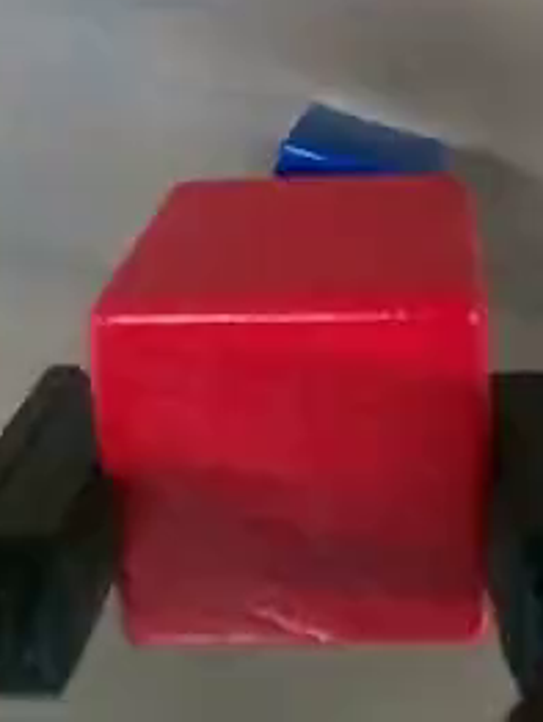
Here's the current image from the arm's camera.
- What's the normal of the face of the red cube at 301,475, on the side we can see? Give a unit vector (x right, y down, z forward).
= (-0.12, 0.43, -0.89)
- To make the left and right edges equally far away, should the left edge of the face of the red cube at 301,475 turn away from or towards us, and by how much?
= turn it 6° towards us
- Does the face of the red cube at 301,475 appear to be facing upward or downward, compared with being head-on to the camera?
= down
